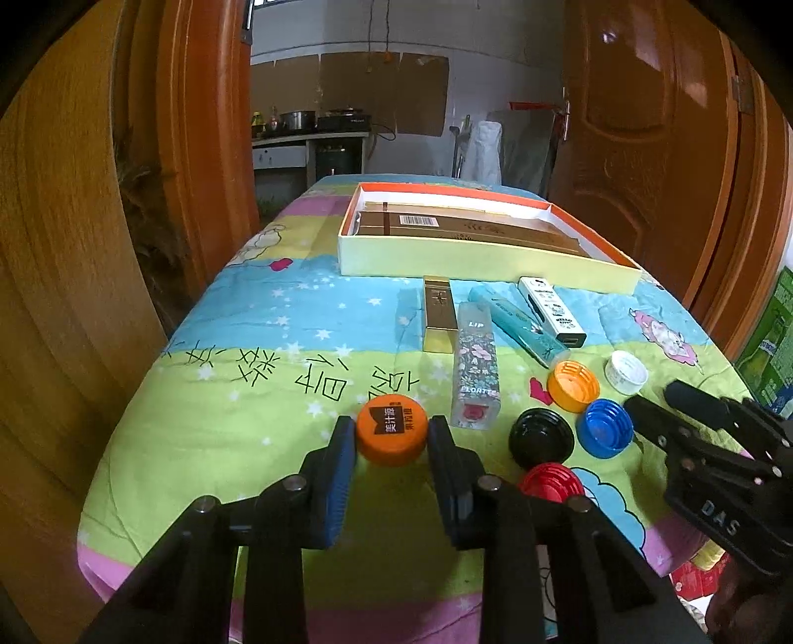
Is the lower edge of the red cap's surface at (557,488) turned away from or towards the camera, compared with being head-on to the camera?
Towards.

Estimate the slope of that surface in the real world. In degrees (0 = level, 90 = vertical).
14°.

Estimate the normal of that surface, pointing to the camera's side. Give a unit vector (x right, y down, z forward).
(-0.04, -0.64, -0.77)

